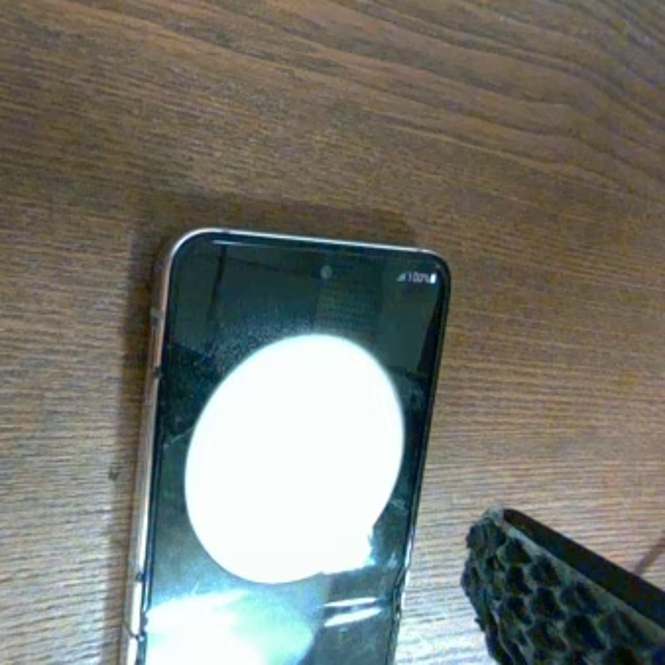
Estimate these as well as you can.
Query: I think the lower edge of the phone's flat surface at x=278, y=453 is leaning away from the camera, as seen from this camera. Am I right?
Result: Yes.
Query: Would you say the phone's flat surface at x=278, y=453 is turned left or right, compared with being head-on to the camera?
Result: Right.
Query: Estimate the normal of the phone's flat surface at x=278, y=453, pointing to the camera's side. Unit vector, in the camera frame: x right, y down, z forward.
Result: (0.57, 0.19, -0.80)
